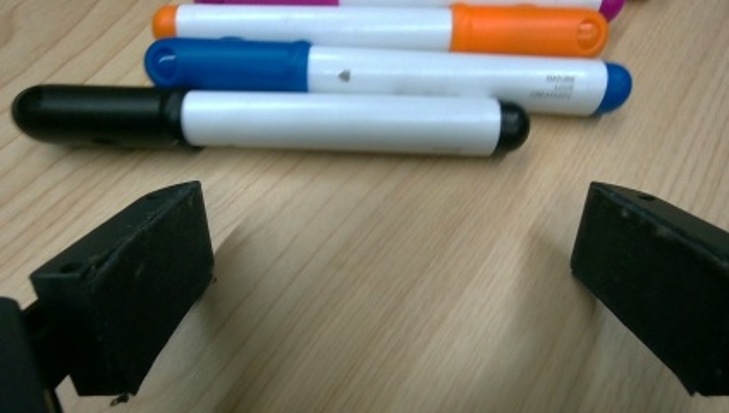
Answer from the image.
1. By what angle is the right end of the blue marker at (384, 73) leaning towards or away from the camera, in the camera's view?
5° away from the camera
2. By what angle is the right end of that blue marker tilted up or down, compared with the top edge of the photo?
4° down
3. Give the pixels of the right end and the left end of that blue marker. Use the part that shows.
(630, 90) and (145, 58)
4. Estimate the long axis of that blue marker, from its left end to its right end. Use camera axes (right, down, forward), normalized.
x=1.00, y=0.05, z=0.04
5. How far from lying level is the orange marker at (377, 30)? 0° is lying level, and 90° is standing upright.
0°
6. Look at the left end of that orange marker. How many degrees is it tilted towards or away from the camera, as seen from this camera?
2° towards the camera
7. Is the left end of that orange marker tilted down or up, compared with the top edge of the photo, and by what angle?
2° up
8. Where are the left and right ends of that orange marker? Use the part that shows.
(152, 24) and (606, 39)
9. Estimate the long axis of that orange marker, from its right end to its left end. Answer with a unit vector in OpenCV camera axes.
x=-1.00, y=-0.03, z=-0.01
